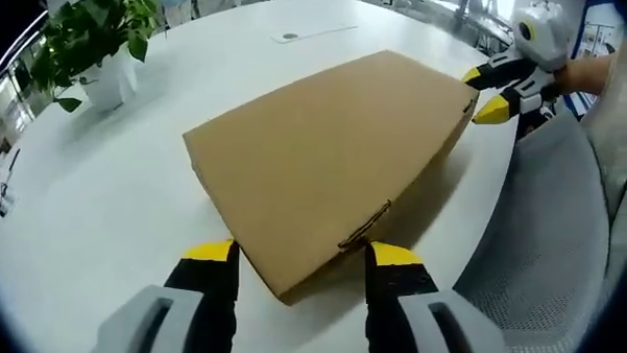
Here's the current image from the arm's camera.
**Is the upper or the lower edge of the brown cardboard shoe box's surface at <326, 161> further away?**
upper

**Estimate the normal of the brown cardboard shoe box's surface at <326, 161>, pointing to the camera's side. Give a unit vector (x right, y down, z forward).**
x=0.02, y=-0.57, z=-0.82

